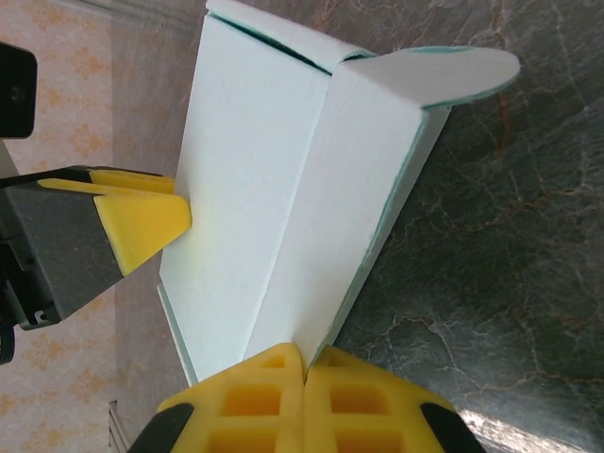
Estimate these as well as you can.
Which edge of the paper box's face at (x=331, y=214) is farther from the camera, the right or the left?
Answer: Left.
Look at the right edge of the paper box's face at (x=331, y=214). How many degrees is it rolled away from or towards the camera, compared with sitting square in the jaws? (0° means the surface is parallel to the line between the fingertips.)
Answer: Towards by 59 deg.
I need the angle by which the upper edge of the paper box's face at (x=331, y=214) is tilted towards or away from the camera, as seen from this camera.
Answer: Away by 4 deg.
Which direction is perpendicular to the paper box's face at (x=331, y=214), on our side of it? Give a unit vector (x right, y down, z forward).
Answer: x=-0.86, y=-0.02, z=-0.51
